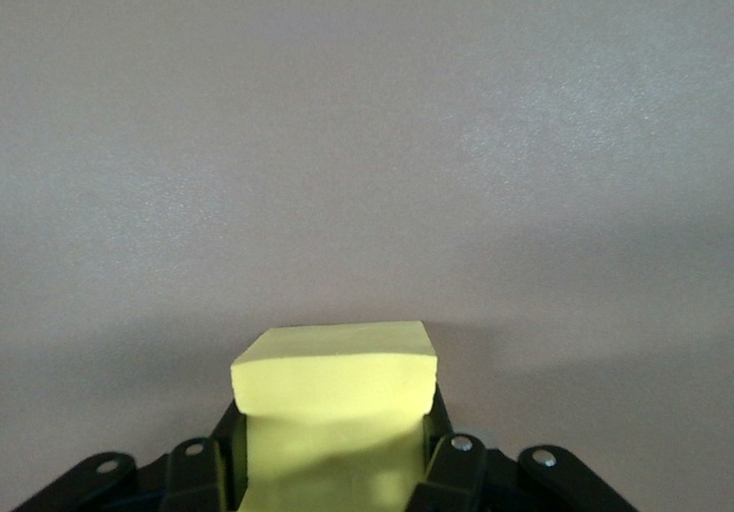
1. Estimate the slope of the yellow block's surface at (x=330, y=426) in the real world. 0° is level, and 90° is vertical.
1°
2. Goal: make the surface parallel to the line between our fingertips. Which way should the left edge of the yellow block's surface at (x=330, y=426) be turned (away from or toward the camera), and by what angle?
turn it 3° toward the camera
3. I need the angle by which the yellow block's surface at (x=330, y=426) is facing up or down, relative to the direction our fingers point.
5° up
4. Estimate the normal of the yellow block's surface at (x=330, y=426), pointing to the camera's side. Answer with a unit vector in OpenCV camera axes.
[-0.05, 0.06, -1.00]
